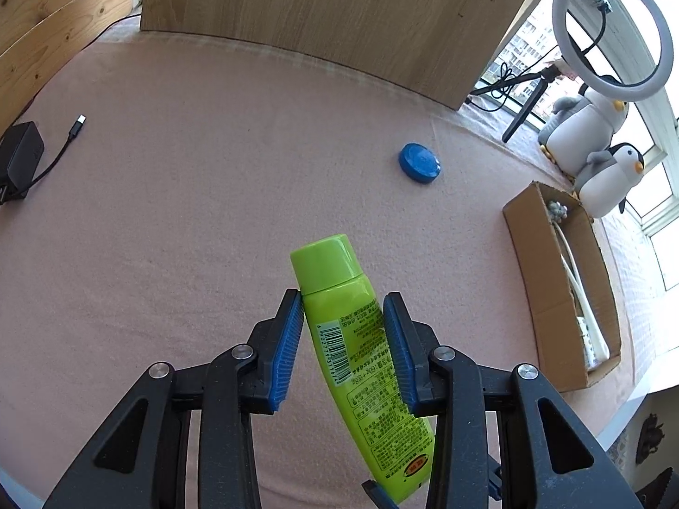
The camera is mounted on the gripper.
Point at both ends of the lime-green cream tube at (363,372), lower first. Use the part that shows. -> (418,496) and (313,242)
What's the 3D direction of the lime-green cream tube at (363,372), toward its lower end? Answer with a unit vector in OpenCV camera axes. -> [0.34, 0.94, 0.03]
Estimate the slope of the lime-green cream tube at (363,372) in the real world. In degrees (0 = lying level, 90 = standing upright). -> 16 degrees
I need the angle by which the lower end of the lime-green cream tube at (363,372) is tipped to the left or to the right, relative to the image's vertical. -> 22 degrees to the right
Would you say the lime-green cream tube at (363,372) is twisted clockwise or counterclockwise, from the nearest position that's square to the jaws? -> counterclockwise
